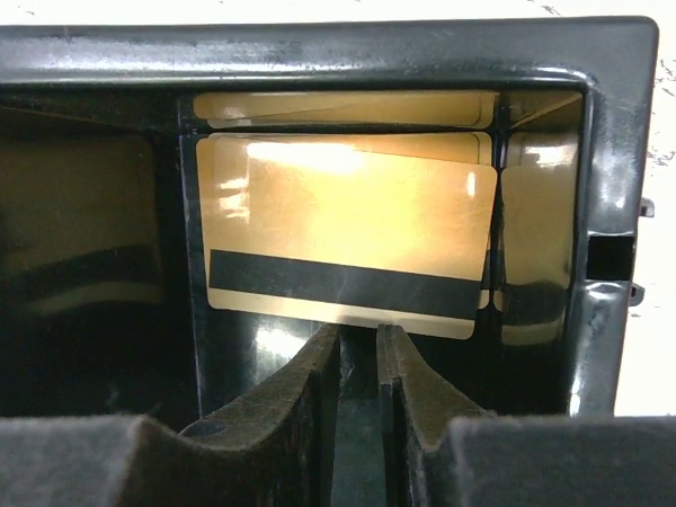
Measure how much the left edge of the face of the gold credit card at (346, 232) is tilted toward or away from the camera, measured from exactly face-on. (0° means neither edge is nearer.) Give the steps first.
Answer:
Normal (right, down, forward): x=-0.18, y=0.20, z=-0.96
Result: 10 deg away
